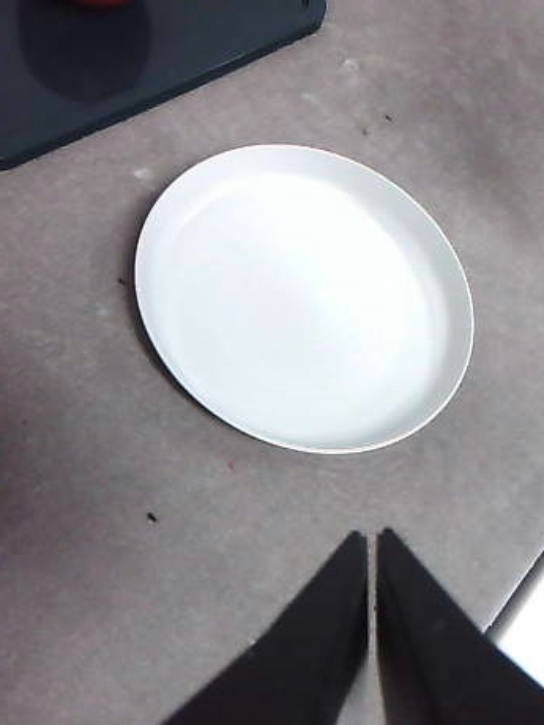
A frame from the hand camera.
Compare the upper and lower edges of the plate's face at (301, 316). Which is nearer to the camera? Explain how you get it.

Normal (right, down, forward): x=0.23, y=-0.40, z=-0.89
Result: the lower edge

